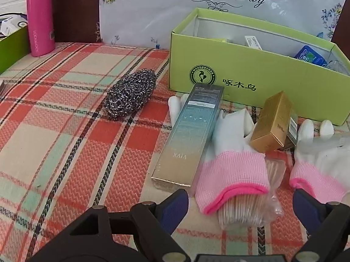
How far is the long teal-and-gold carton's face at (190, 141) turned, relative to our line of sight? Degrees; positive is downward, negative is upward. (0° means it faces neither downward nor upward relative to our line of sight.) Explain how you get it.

Normal (right, down, forward): (-0.14, -0.68, -0.72)
Result: -40

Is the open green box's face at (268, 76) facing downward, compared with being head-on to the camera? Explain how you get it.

Normal (right, down, forward): (-0.25, 0.70, -0.67)
Result: Yes

